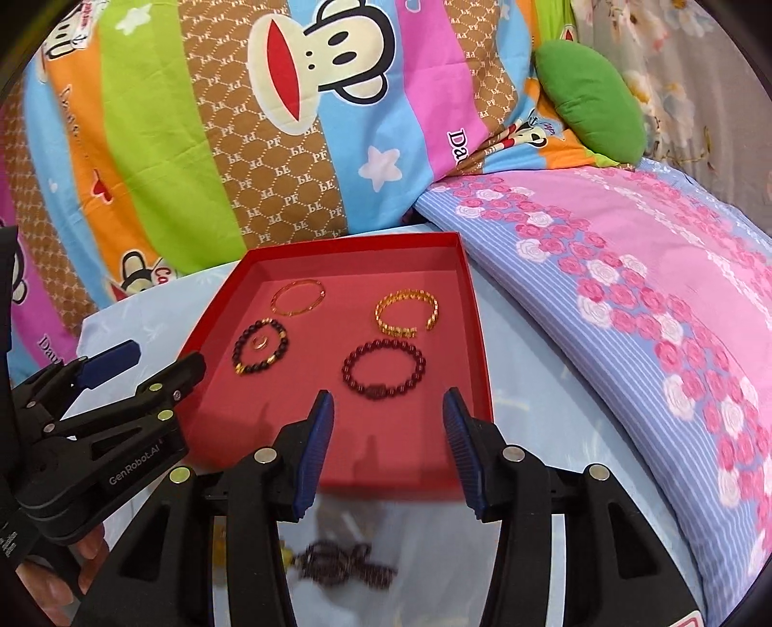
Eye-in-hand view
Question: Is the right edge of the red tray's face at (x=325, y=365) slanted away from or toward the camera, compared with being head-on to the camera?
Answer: toward

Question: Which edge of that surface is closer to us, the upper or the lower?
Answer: lower

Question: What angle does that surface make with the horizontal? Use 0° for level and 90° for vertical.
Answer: 0°

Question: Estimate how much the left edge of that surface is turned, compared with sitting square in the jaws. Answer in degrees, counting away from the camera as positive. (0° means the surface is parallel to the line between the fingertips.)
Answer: 7

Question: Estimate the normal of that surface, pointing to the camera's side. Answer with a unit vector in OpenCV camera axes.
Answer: [-0.12, -0.72, -0.69]

